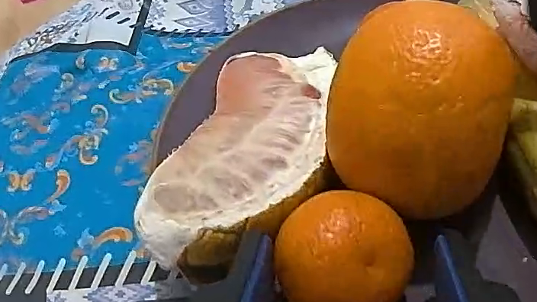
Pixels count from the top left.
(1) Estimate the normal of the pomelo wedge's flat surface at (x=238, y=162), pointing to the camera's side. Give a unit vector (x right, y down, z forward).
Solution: (-0.14, -0.79, -0.60)
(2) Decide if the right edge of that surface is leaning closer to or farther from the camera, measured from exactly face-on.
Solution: closer
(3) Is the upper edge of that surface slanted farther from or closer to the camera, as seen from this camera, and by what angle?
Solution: farther by 52 deg
